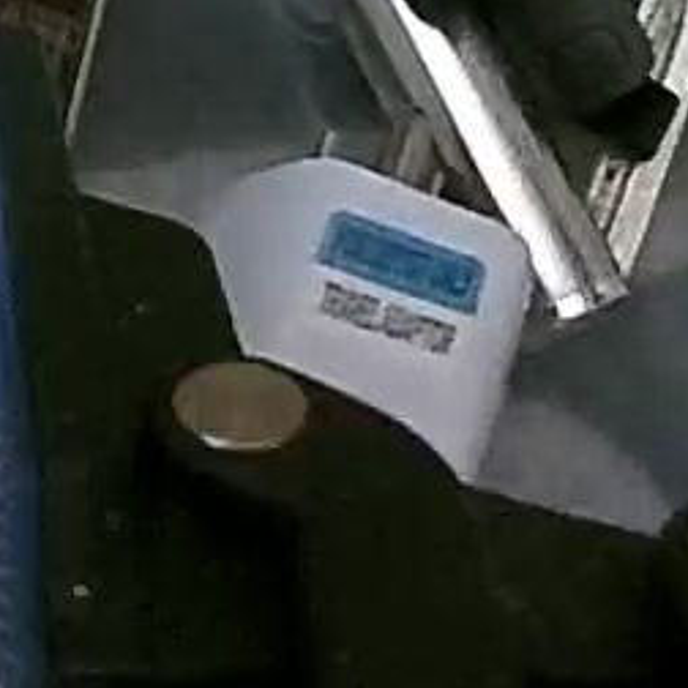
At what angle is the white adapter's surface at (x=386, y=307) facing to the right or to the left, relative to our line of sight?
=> Right by 17 degrees.
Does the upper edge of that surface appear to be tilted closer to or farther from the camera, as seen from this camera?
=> Farther.
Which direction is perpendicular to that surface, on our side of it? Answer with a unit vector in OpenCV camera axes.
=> x=0.26, y=-0.26, z=-0.93
